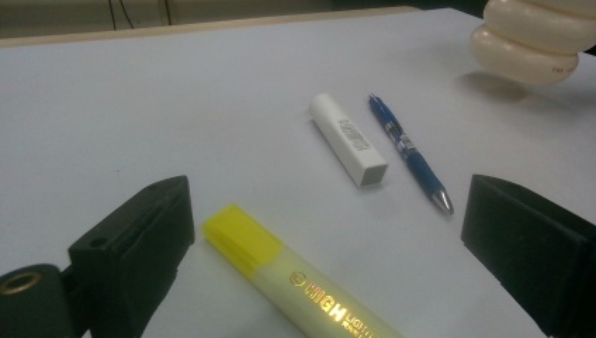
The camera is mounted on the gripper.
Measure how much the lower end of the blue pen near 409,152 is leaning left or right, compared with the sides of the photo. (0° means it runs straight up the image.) right by 34 degrees
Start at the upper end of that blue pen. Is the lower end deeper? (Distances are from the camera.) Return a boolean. false
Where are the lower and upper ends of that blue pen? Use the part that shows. 450,214 and 370,95
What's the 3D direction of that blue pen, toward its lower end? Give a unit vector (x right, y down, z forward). [0.15, 0.66, -0.73]
